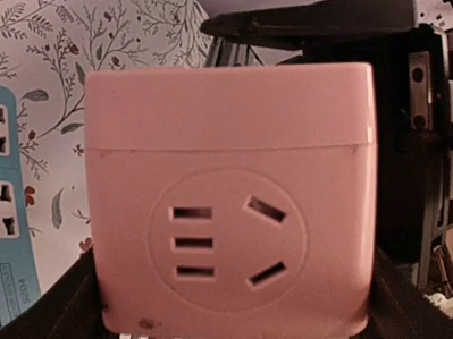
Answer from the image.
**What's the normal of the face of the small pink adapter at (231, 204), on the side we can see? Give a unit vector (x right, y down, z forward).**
[-0.04, 0.19, -0.98]

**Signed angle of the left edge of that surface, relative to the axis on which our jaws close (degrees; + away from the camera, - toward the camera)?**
1

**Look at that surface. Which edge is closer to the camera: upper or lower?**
the upper edge

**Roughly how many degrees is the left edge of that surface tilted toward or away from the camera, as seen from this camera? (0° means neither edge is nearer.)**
away from the camera by 2°

